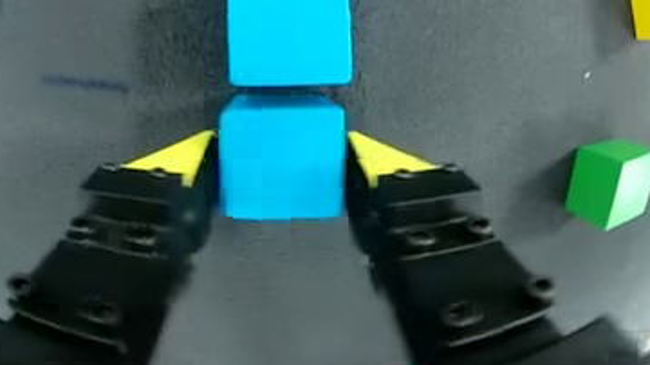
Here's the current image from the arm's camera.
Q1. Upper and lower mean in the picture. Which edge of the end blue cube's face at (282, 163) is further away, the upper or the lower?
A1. The lower edge

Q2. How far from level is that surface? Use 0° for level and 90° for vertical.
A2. 2 deg

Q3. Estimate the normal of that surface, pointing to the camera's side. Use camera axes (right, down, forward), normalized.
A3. x=0.14, y=0.35, z=-0.93

